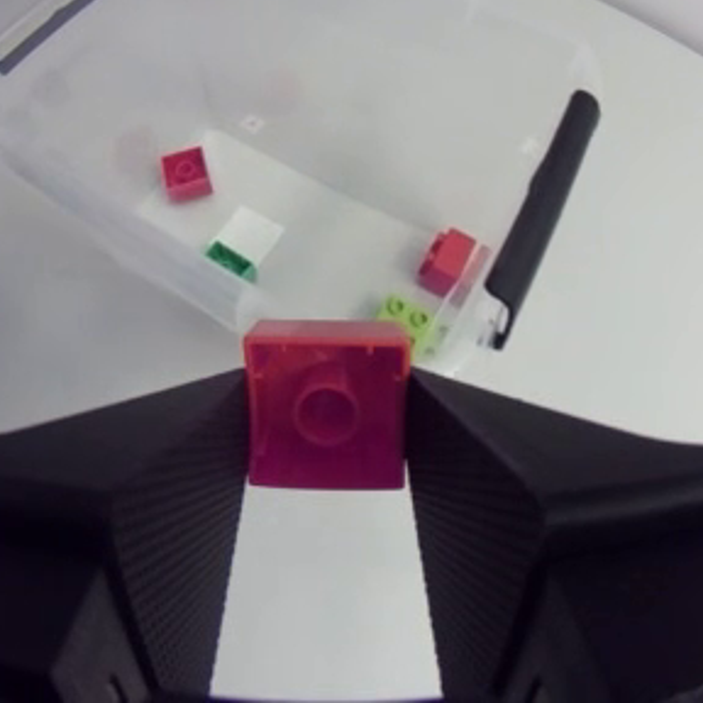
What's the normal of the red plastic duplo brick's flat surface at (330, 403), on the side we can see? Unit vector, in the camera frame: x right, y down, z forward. (0.01, 0.29, -0.96)
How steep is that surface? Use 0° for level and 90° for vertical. 36°.
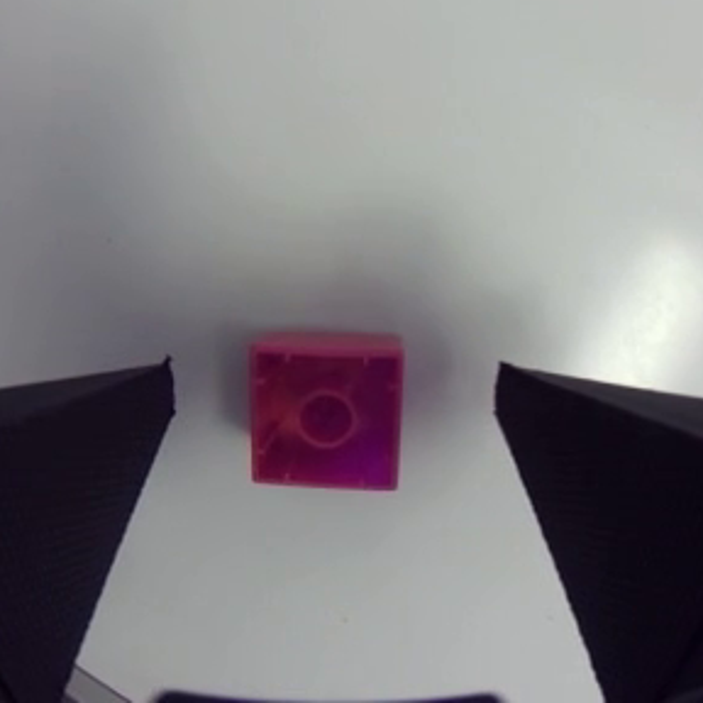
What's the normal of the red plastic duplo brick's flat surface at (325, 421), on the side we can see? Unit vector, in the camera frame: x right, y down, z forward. (-0.10, 0.18, -0.98)
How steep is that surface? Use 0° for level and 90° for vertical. 2°.
